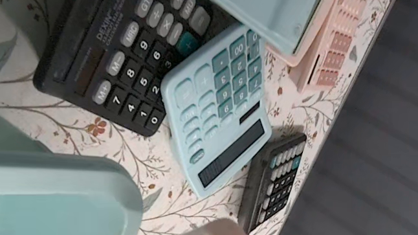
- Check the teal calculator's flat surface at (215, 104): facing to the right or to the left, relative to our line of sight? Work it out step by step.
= Normal (right, down, forward): [0.69, 0.48, -0.54]
Result: Right.
